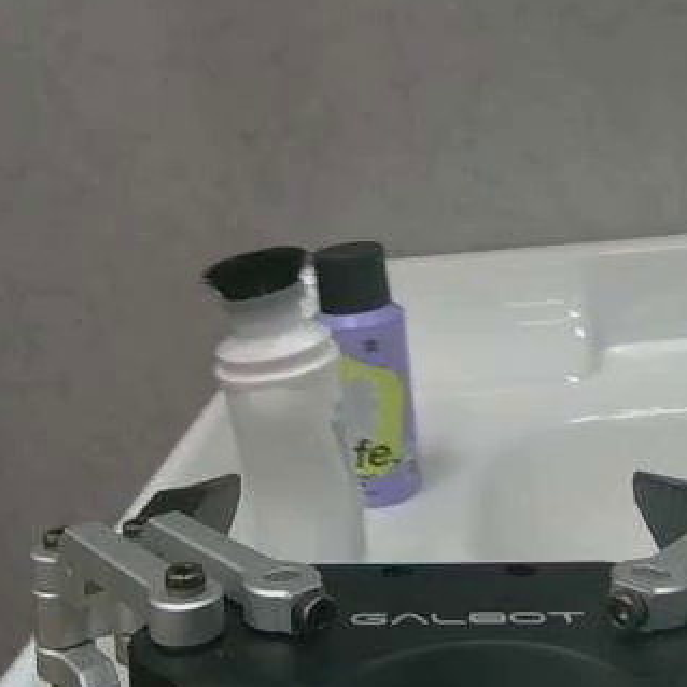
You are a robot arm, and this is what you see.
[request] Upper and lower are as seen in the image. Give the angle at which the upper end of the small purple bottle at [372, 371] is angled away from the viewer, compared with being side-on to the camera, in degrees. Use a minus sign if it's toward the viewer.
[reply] -18
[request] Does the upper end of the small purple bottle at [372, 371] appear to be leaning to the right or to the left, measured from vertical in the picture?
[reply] Left.
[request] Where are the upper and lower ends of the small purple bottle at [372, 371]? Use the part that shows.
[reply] [350, 242] and [394, 503]
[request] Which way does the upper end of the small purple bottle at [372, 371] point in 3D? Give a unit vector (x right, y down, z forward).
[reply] x=-0.17, y=-0.95, z=-0.26
